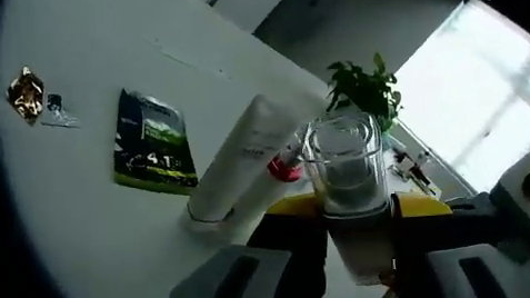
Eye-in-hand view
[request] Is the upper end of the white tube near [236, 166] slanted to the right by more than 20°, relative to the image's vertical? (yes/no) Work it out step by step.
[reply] Ends: upper [282, 105]; lower [195, 228]
Result: Yes
